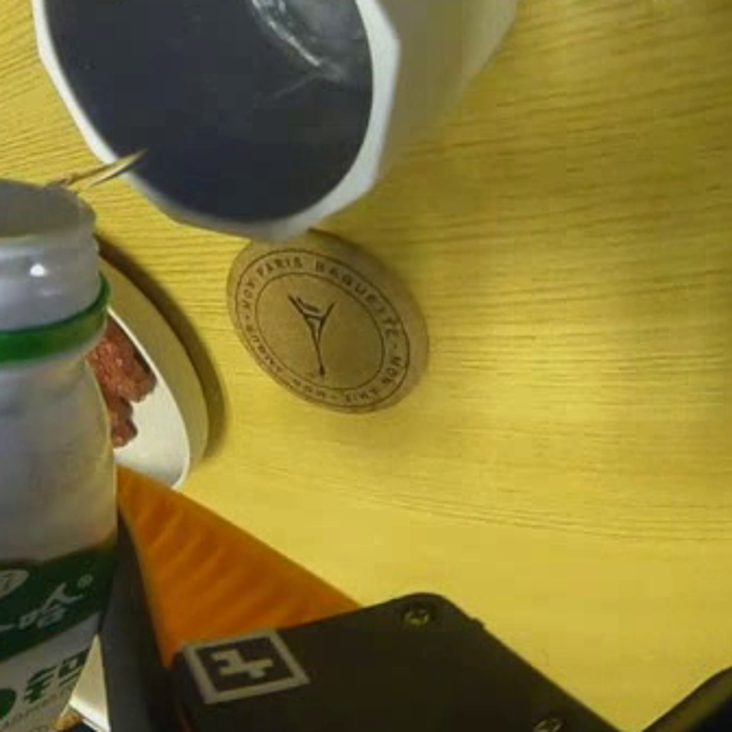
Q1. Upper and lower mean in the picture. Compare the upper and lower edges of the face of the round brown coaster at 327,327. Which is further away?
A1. lower

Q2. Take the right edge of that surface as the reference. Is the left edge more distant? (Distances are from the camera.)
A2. yes

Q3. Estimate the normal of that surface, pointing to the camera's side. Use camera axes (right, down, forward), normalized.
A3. [-0.51, 0.61, -0.61]

